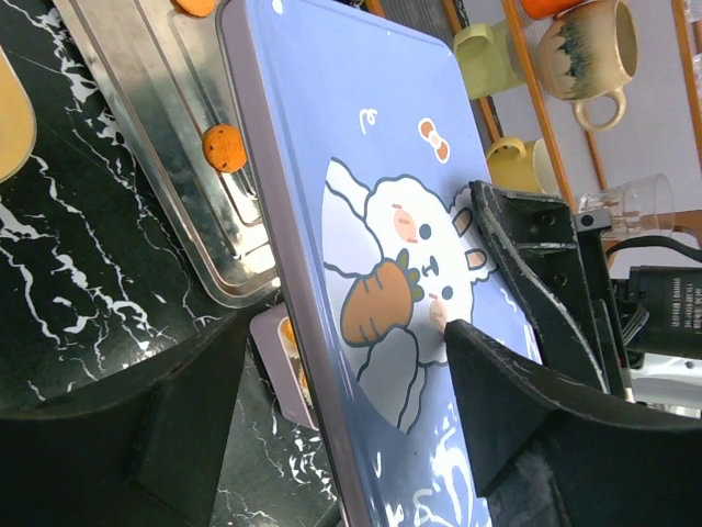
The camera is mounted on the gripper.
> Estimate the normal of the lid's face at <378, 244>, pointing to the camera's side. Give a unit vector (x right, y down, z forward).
[0.68, -0.16, -0.72]
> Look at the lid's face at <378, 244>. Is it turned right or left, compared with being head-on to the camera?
right
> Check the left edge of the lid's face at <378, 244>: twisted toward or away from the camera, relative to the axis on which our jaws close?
toward
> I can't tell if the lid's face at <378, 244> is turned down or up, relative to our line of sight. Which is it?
up
